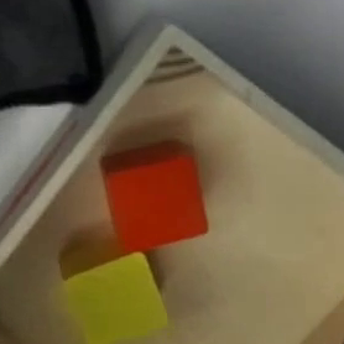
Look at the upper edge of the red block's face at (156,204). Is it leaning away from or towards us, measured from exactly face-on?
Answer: towards
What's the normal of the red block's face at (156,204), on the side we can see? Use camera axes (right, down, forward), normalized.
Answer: x=0.15, y=0.35, z=-0.92
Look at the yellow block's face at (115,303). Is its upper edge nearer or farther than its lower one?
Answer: nearer
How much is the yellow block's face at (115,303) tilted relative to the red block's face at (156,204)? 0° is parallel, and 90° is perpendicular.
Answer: 7°
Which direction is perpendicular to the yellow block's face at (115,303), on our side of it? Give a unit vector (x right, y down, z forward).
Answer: x=0.08, y=0.26, z=-0.96
